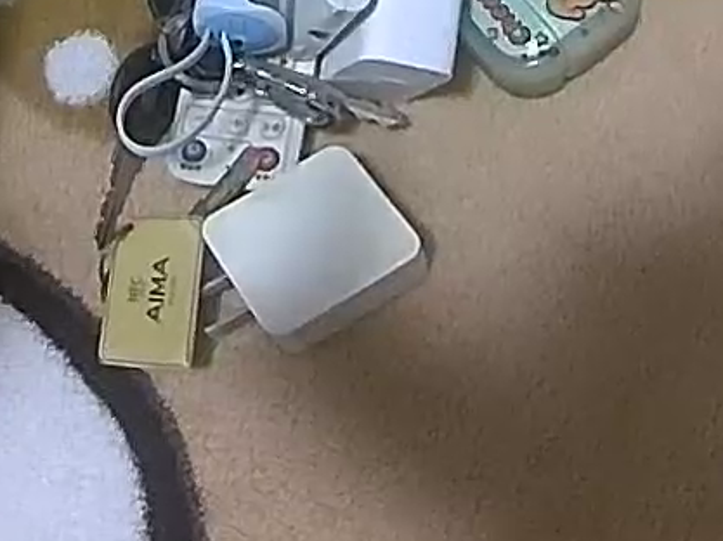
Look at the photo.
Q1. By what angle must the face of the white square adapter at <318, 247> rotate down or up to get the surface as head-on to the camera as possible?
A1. turn it 17° down

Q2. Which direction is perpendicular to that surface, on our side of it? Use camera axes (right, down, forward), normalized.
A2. [-0.10, -0.27, -0.96]

